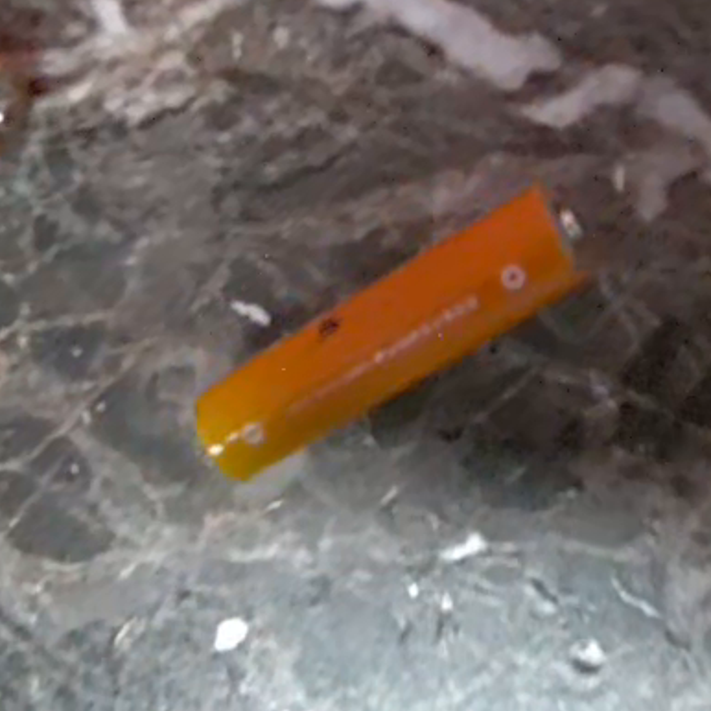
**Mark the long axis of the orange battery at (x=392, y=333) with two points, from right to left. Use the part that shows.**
(x=571, y=223) and (x=204, y=449)

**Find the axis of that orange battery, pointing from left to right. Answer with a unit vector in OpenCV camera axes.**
(0.79, -0.45, -0.41)

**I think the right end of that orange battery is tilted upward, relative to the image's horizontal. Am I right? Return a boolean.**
True

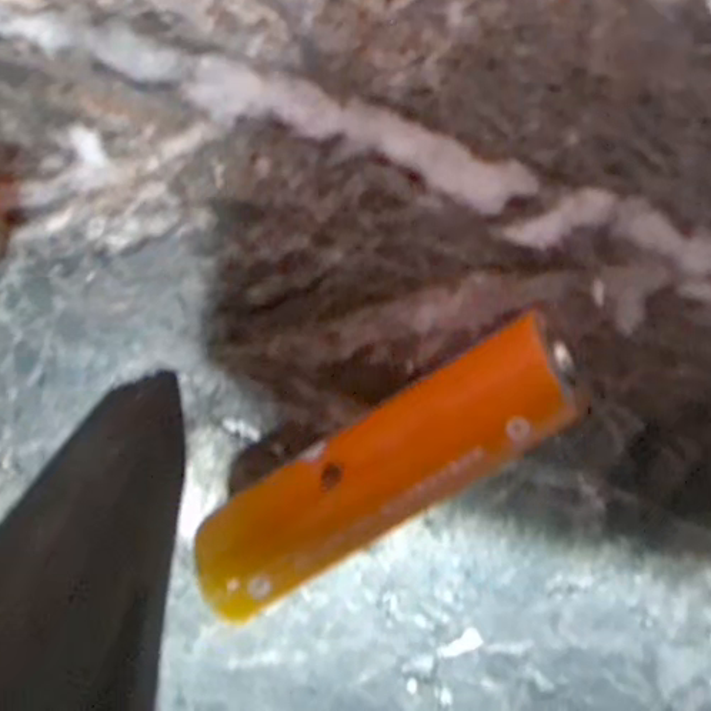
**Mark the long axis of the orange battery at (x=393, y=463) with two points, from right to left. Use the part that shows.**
(x=566, y=354) and (x=200, y=584)

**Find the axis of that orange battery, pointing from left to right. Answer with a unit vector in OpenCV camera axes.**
(0.81, -0.44, -0.39)

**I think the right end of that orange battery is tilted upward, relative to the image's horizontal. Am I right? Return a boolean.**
True

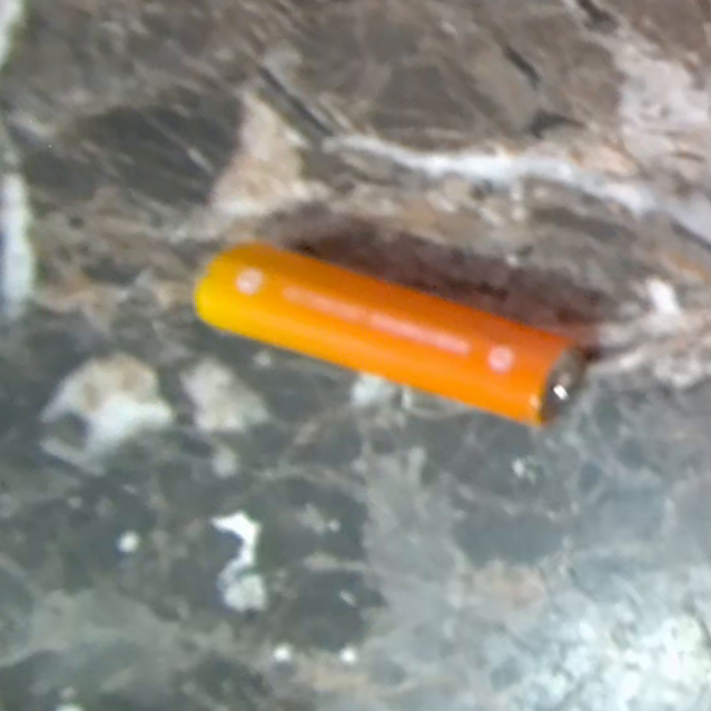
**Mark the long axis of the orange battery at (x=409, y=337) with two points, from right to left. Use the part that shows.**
(x=574, y=391) and (x=205, y=271)

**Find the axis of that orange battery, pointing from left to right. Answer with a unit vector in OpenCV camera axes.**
(0.76, 0.34, -0.55)

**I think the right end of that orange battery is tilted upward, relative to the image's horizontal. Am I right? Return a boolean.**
False

